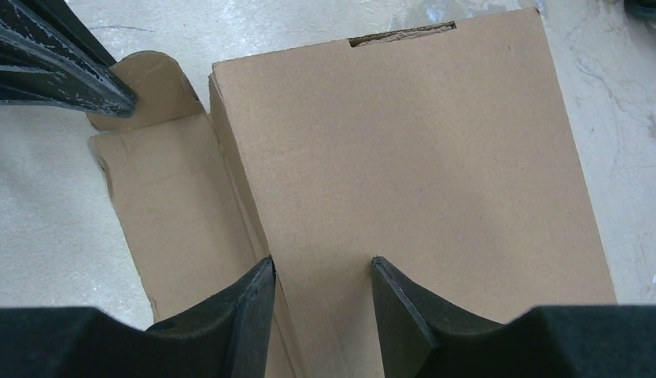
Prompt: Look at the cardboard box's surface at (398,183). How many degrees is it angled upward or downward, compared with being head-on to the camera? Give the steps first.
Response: Normal (right, down, forward): x=0.29, y=-0.04, z=-0.96
Result: 4° up

